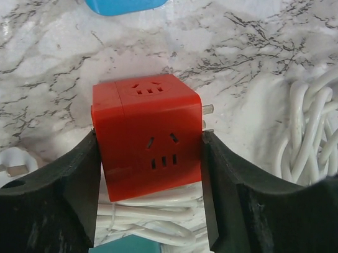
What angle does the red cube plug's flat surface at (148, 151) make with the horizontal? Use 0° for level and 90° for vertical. 1°
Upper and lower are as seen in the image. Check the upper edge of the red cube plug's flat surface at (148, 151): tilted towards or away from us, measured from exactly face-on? towards us
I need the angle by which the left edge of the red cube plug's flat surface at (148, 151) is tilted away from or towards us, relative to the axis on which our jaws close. 14° towards us
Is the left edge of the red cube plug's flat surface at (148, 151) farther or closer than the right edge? closer
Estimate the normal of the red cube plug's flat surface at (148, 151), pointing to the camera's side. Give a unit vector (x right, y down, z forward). [0.25, 0.40, -0.88]
